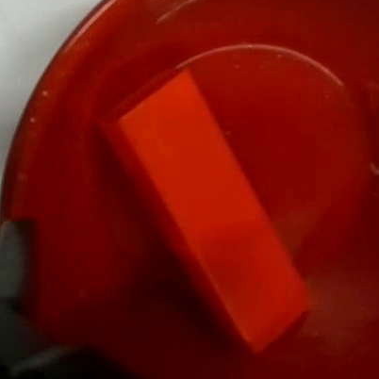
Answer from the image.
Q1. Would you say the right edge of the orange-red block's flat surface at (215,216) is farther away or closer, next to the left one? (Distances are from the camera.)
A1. farther away

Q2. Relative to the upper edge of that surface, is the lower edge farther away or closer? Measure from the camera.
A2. farther away

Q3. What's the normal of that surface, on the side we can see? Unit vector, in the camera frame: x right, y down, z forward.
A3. [0.43, 0.11, -0.90]

